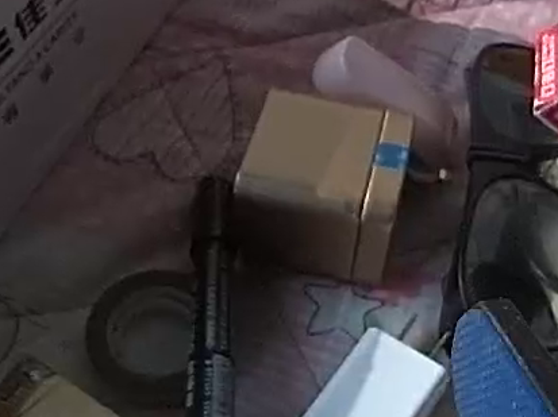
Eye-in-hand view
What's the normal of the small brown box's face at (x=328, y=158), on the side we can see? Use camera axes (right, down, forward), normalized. x=-0.02, y=-0.55, z=-0.84
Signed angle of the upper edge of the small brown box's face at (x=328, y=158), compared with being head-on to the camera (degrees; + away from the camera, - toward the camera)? 37
